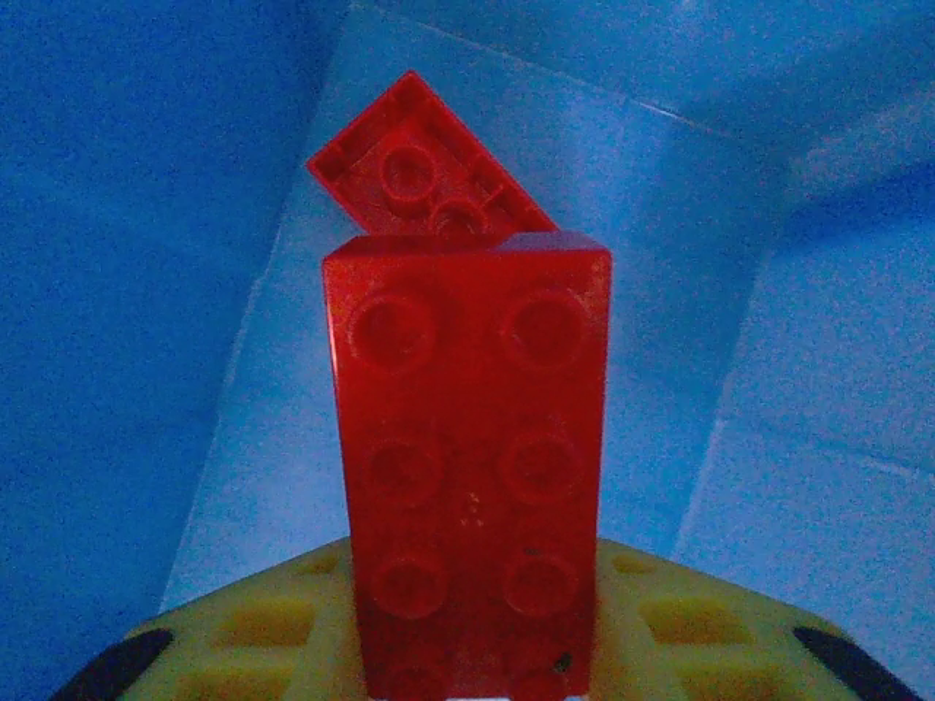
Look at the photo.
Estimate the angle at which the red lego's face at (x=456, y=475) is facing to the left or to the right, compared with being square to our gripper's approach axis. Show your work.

Normal (right, down, forward): x=0.05, y=0.26, z=-0.97
Fingers: x=0.01, y=-0.43, z=0.90
Result: Right by 4 deg

